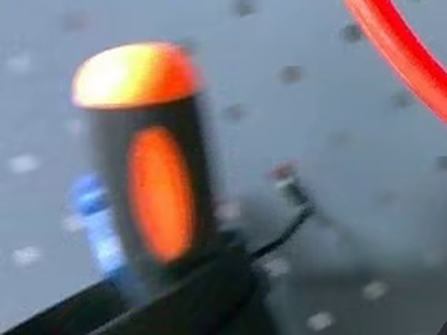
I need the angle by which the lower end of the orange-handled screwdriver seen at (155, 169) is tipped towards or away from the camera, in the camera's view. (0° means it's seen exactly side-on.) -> away by 11°
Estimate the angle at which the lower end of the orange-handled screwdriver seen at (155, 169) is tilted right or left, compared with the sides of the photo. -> right by 9°
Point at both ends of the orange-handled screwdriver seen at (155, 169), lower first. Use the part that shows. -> (175, 291) and (135, 44)
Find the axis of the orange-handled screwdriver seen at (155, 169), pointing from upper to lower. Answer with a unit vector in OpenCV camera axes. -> (0.13, 0.97, 0.19)
